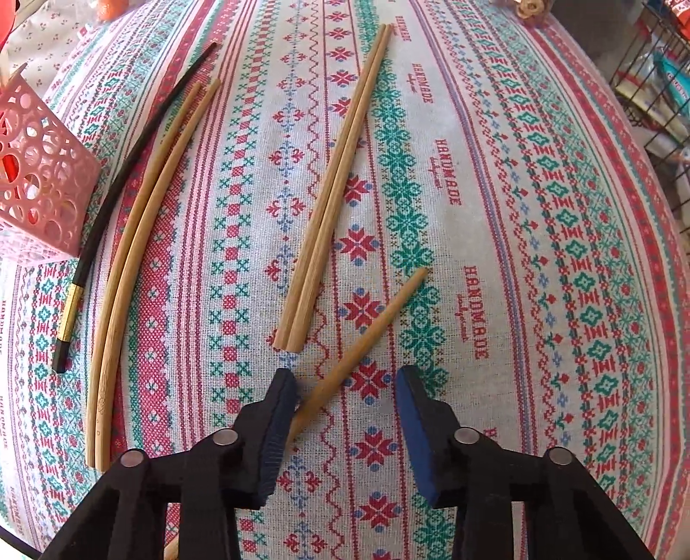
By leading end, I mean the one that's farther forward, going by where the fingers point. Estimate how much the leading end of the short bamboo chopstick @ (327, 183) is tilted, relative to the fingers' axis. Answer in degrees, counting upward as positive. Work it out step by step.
Ends: upper (384, 25); lower (279, 348)
Axis, lower to upper (right, down, forward): x=0.24, y=-0.94, z=0.25
Fingers: x=0.00, y=-0.23, z=0.97
Result: 62
